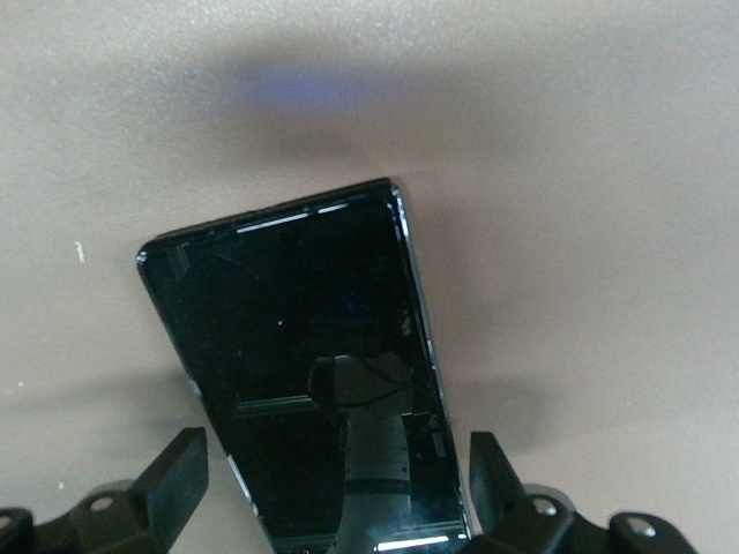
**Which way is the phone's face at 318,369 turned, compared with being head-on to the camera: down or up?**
down

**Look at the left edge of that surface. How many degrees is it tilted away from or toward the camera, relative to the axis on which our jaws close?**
0°

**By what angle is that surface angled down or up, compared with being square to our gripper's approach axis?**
down by 16°

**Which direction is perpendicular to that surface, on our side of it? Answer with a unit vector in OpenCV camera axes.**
[0.01, 0.38, -0.93]

